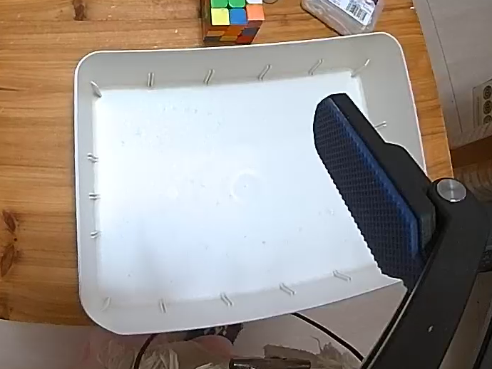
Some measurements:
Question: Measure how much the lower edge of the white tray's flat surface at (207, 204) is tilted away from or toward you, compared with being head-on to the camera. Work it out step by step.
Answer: Normal (right, down, forward): (0.25, -0.06, -0.97)
Result: 0 deg

